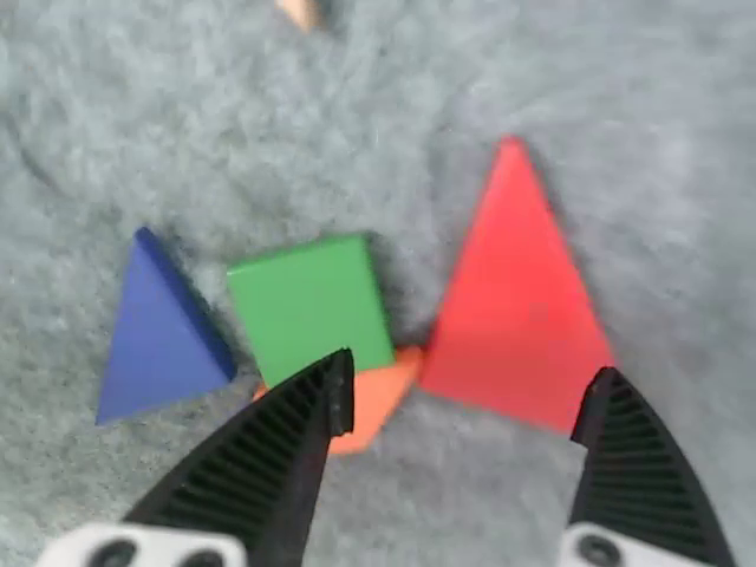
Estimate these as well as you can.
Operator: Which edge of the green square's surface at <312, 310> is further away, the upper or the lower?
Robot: Lower
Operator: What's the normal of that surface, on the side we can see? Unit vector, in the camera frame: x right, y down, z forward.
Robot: [-0.04, 0.45, -0.89]
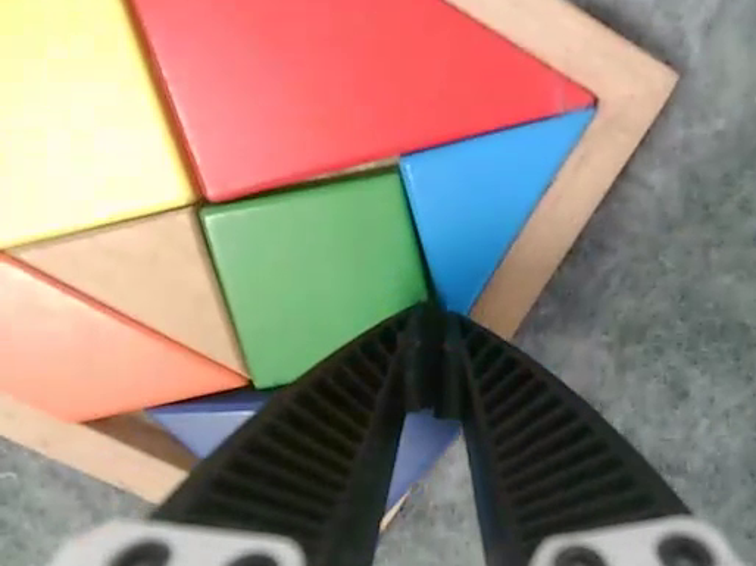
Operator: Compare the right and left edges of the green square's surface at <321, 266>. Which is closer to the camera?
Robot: Right
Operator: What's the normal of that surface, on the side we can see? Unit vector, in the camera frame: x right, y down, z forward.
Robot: [-0.09, 0.37, -0.92]
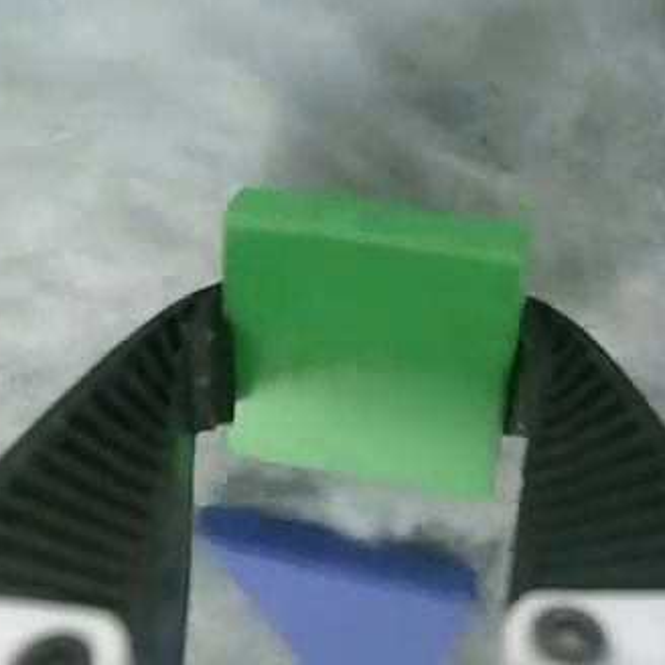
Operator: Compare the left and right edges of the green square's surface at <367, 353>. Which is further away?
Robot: Left
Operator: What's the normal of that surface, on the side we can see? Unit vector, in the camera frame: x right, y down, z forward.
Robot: [-0.18, 0.53, -0.83]
